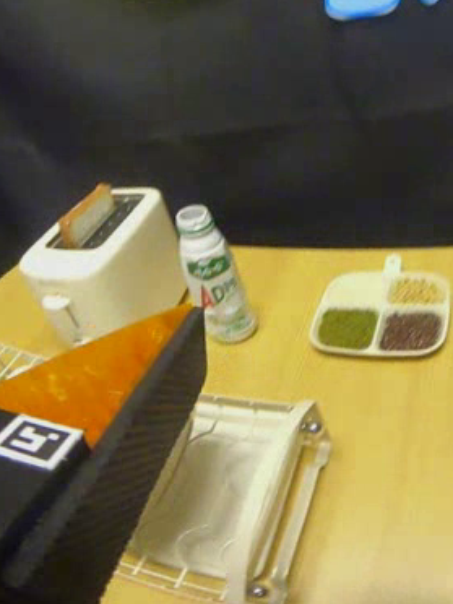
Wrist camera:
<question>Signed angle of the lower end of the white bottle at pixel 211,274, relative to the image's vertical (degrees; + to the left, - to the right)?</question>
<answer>-19</answer>
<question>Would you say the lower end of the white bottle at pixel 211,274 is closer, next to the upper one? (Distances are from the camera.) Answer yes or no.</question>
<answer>no</answer>
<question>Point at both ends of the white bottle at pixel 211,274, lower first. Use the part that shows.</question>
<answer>236,341 and 189,206</answer>
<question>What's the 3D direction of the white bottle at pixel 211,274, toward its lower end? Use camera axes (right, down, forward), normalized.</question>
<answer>[0.23, 0.79, 0.57]</answer>
